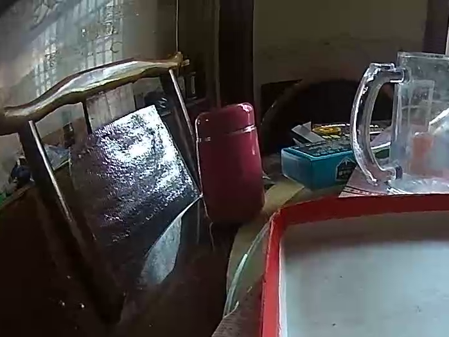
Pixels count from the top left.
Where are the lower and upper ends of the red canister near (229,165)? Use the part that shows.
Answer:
(239,225) and (223,105)
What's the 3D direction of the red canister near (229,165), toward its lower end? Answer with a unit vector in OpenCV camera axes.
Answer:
[0.20, 0.97, 0.14]
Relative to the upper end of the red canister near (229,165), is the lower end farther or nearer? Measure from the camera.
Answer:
farther
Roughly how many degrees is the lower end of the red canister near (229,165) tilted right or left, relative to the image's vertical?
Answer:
right by 8°
